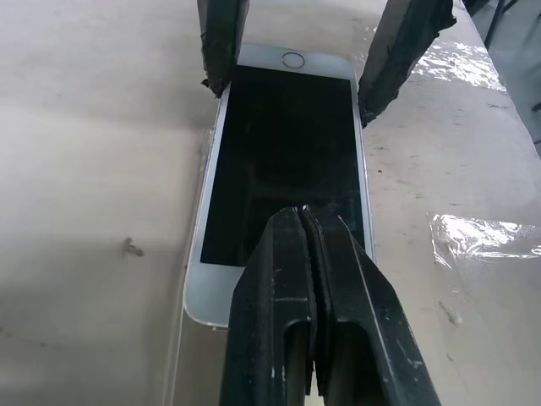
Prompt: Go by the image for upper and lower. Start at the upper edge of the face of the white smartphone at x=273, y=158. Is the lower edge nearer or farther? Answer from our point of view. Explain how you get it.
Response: Normal (right, down, forward): [0.12, -0.44, -0.89]
Result: nearer

